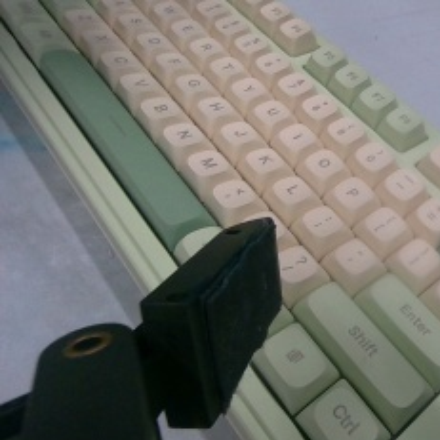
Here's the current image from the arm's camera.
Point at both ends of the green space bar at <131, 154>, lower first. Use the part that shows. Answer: <191, 239> and <56, 50>
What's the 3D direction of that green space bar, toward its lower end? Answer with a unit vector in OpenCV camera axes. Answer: x=0.47, y=0.66, z=-0.59
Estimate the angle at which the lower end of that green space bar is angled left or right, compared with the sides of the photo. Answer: 36° right
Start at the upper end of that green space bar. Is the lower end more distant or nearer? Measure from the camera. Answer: nearer
